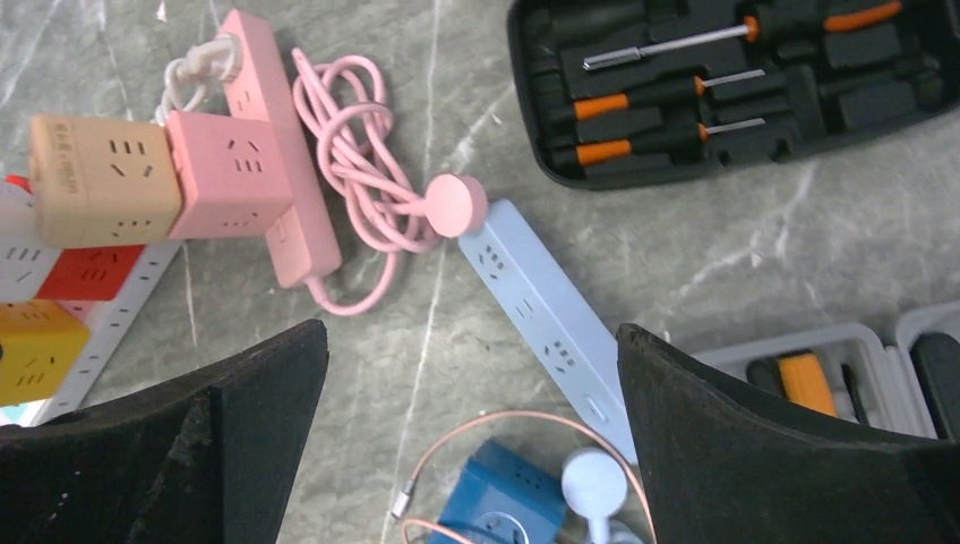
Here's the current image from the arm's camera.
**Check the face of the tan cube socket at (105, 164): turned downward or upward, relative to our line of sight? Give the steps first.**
Normal (right, down, forward): x=0.65, y=-0.36, z=-0.67
Result: Up

